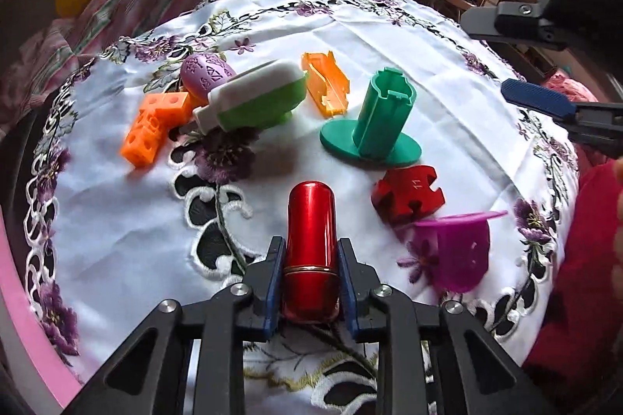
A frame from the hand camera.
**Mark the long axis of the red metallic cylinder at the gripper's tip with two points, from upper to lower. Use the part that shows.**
(314,180) and (311,323)

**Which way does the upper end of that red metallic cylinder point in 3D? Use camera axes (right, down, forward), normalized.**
x=0.02, y=-0.90, z=0.44

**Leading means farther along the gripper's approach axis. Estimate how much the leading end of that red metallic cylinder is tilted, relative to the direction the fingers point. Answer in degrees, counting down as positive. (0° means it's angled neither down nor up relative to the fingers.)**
-42

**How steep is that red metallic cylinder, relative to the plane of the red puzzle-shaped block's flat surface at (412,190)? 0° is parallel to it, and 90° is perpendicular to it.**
2 degrees

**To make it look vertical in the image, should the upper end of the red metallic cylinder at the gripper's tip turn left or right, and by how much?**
Turn it 1 degree left

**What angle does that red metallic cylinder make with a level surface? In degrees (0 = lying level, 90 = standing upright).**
3 degrees

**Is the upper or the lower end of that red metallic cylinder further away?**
The upper end

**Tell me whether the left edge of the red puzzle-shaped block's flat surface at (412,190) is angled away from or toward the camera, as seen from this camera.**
Toward the camera

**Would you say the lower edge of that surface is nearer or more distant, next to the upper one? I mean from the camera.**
Nearer

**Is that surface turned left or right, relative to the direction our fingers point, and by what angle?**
4 degrees right

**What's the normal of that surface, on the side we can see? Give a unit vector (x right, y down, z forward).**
x=0.08, y=-0.40, z=-0.91

